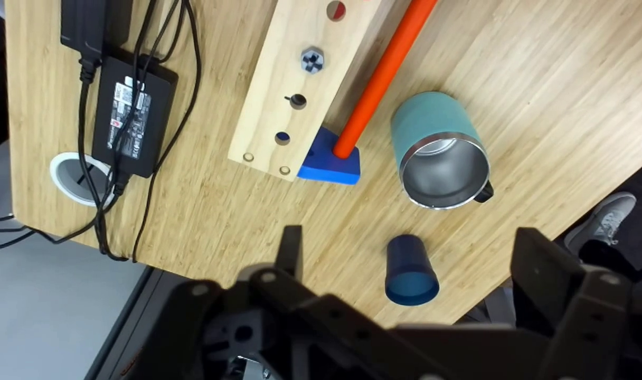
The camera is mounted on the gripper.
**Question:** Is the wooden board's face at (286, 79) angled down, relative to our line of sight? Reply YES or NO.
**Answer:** YES

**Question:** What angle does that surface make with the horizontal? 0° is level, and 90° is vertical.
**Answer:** 1°.

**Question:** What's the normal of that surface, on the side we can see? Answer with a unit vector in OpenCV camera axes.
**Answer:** (-0.09, 0.61, -0.78)

